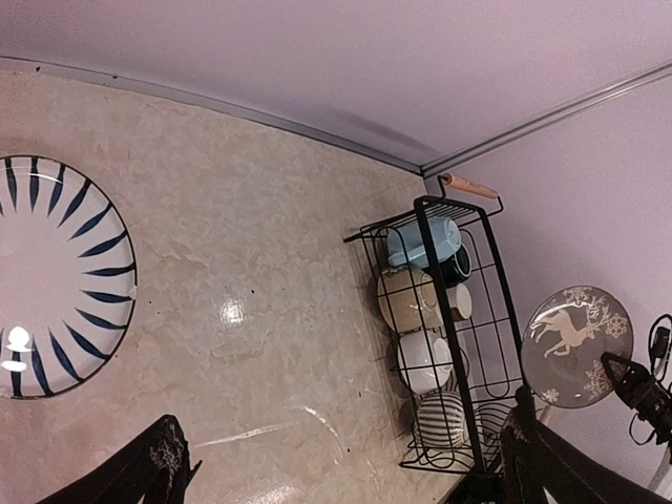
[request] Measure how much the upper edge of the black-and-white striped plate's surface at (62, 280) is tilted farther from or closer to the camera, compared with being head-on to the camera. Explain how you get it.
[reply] Normal (right, down, forward): [0.73, -0.27, -0.62]
Result: Farther by 12 deg
